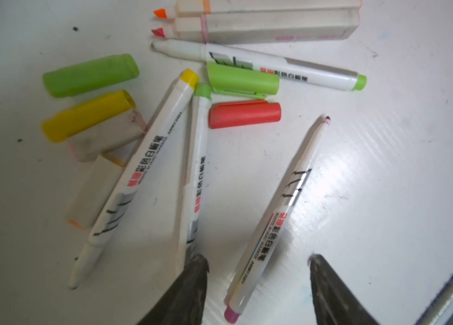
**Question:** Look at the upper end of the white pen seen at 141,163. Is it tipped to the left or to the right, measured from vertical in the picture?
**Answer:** To the right

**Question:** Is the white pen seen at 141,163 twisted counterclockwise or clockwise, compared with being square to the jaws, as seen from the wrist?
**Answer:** Clockwise

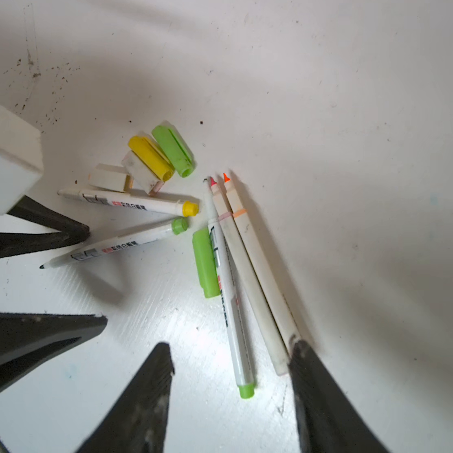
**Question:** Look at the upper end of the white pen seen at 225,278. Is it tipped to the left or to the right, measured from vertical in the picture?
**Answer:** To the left

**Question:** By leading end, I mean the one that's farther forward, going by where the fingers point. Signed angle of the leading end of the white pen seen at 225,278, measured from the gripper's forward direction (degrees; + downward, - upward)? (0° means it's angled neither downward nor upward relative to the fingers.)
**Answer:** -49

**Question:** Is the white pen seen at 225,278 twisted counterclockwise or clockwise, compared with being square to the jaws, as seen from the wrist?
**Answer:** Counterclockwise

